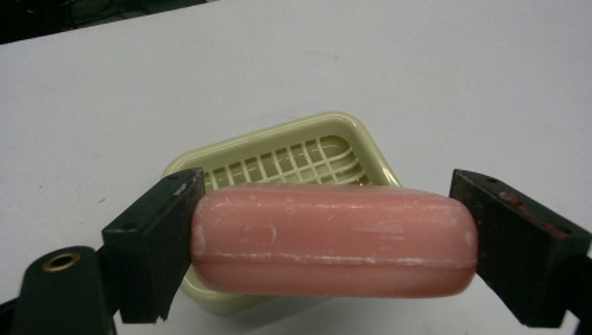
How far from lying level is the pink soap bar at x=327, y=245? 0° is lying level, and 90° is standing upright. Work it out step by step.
Ends: left x=190, y=239; right x=478, y=251
Axis, right to left (right, down, forward): x=-1.00, y=-0.03, z=0.03
Up: x=0.01, y=-0.51, z=-0.86
Result: 1°
